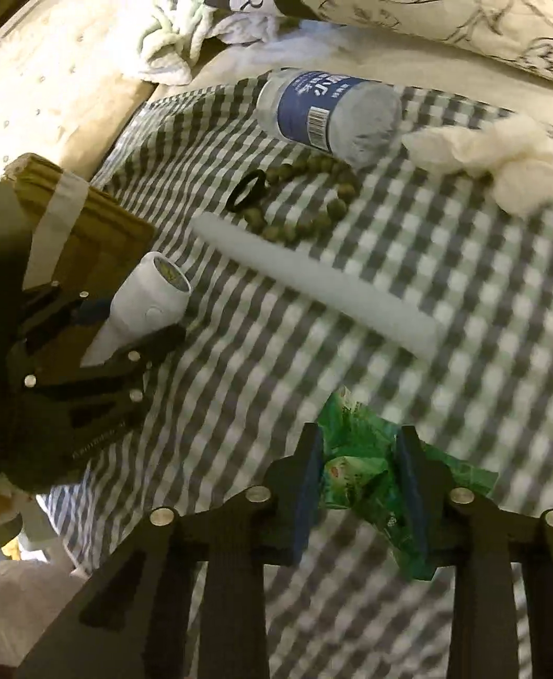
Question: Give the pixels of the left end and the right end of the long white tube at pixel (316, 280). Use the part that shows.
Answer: (190, 221) and (440, 344)

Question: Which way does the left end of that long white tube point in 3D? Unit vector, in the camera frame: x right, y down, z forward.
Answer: [-0.73, -0.46, 0.50]

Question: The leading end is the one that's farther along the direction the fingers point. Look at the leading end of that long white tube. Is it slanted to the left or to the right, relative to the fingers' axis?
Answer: to the left

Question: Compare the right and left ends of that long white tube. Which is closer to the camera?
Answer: the right end

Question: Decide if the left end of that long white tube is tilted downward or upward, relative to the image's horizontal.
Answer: upward

